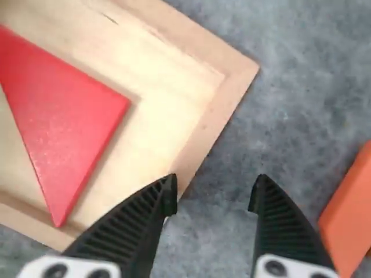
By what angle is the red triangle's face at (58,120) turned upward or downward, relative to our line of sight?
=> 6° downward.
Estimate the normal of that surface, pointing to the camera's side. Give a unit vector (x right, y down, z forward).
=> [-0.01, 0.16, -0.99]
